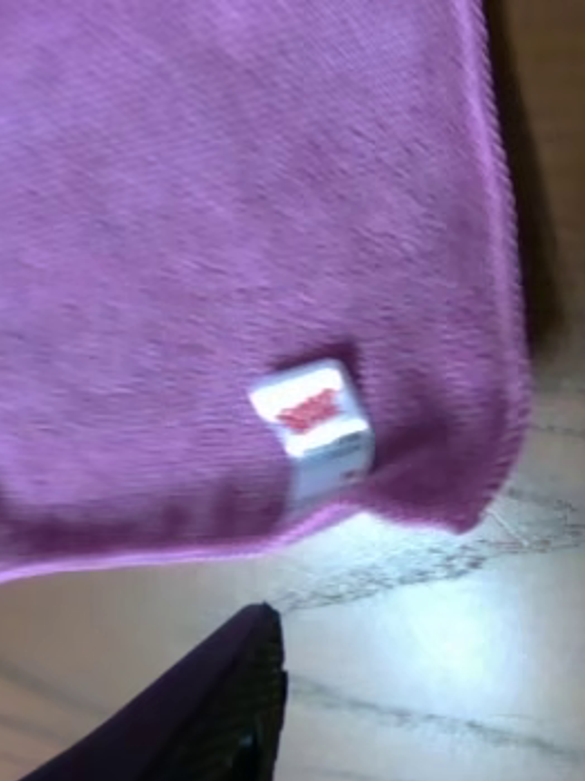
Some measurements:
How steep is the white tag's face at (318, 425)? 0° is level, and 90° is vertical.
4 deg
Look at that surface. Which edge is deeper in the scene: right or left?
the left edge
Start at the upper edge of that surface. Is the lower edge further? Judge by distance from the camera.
yes
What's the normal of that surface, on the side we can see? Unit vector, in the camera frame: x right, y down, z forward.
[-0.44, 0.28, -0.85]
